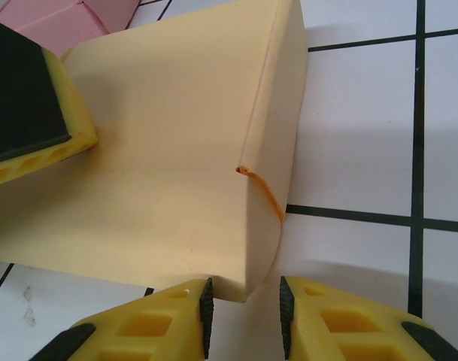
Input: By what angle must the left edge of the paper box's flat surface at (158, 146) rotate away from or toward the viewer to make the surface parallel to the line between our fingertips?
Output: Turn it toward the viewer by 19 degrees.
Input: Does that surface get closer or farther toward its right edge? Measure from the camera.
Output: Closer.
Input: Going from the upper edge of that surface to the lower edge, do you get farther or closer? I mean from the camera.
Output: Closer.
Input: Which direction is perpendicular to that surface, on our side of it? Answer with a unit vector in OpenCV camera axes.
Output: (-0.38, -0.44, -0.81)
